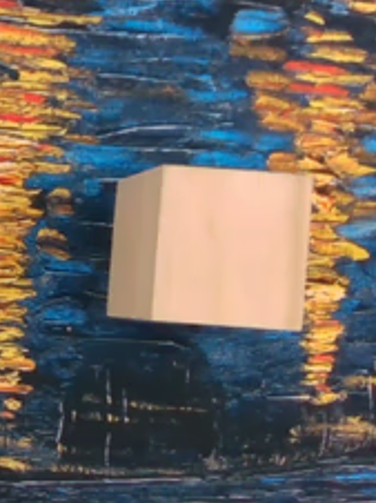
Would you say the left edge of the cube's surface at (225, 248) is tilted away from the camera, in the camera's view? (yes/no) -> No
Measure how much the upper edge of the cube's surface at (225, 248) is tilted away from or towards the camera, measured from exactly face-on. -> Away by 3°
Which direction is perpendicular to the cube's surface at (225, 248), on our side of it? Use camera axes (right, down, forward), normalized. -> [0.35, -0.04, -0.94]
